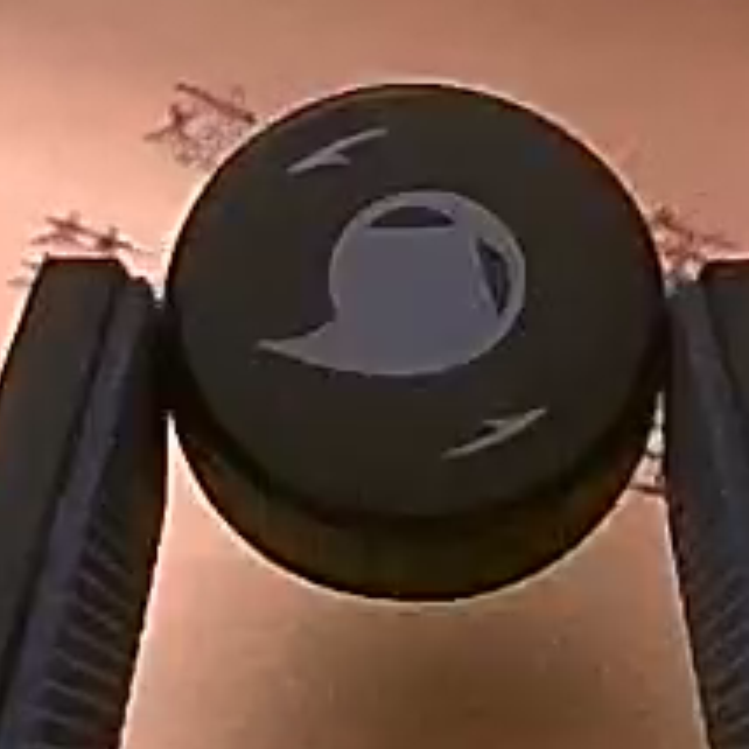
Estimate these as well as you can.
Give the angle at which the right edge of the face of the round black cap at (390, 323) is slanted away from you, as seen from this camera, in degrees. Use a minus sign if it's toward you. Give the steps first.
Normal (right, down, forward): [-0.08, -0.34, -0.94]
Result: -5
